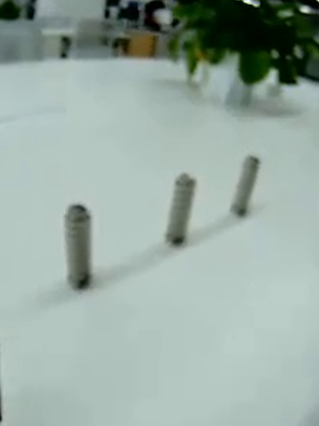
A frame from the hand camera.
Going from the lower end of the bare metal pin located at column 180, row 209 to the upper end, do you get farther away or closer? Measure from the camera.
closer
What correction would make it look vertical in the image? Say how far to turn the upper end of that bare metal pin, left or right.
turn it left by 11°
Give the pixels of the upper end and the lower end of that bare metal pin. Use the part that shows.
column 187, row 174 and column 174, row 244
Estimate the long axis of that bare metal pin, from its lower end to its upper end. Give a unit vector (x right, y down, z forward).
x=0.12, y=-0.82, z=-0.57
